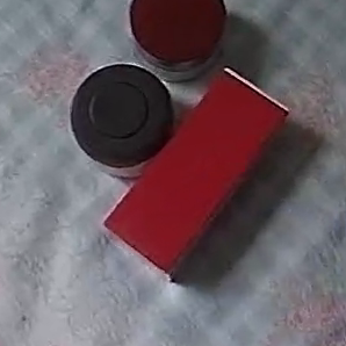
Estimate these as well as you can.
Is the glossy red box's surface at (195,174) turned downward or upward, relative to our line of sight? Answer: upward
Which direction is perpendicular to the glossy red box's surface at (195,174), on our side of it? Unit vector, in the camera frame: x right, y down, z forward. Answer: x=-0.03, y=-0.25, z=-0.97
